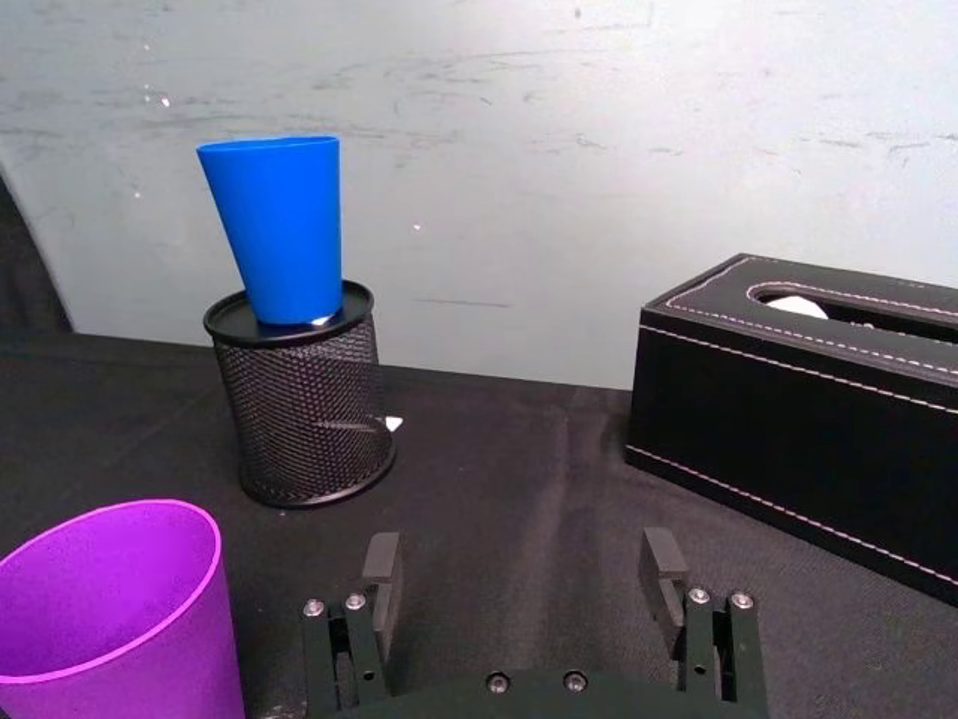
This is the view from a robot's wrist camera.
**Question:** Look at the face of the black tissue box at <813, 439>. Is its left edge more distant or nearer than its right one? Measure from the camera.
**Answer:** more distant

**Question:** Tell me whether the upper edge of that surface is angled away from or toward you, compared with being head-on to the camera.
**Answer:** toward me

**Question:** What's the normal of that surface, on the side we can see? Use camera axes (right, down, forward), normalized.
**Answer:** x=-0.67, y=0.37, z=-0.64

